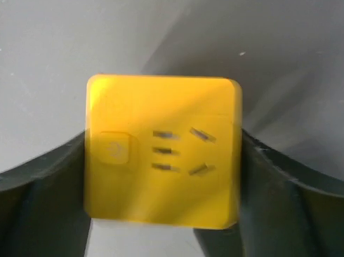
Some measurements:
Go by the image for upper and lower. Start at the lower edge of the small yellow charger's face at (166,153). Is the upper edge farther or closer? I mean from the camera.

closer

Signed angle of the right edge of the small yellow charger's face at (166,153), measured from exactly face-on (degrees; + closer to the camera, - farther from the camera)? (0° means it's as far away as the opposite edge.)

6

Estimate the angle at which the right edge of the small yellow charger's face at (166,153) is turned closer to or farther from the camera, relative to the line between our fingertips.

6° closer to the camera

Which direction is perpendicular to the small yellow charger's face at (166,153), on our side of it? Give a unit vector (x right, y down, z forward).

(-0.09, 0.11, -0.99)

